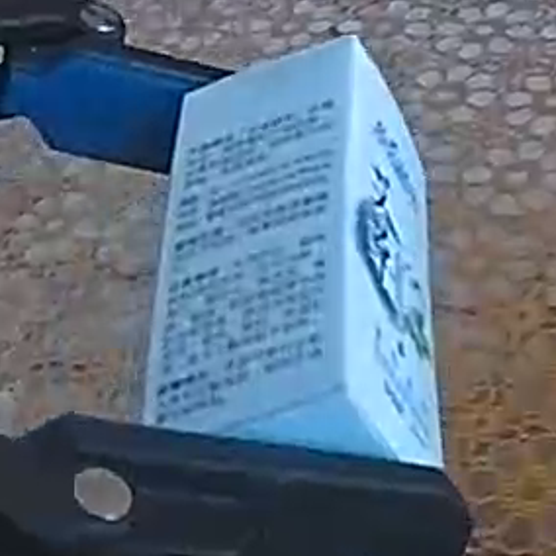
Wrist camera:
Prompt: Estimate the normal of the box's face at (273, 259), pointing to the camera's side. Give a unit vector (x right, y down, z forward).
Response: (-0.40, -0.67, -0.62)

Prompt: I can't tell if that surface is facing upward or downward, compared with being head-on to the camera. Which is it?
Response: upward

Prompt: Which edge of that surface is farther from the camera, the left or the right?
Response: the left edge

